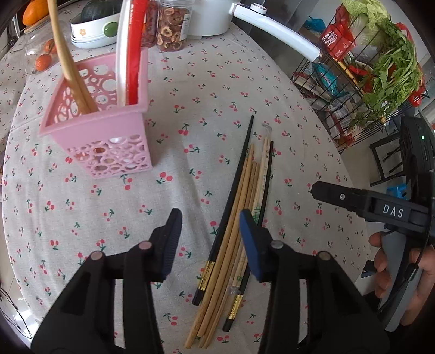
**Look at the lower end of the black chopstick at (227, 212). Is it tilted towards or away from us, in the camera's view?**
towards

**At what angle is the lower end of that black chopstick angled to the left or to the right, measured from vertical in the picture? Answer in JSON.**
{"direction": "left", "degrees": 17}

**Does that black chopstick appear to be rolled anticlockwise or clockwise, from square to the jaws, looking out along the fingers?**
clockwise

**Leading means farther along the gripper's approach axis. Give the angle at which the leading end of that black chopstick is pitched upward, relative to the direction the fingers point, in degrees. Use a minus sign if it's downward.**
48

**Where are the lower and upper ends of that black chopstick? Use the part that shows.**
(194, 305) and (253, 115)

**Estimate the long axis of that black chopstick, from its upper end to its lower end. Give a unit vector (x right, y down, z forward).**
(-0.29, 0.86, -0.41)

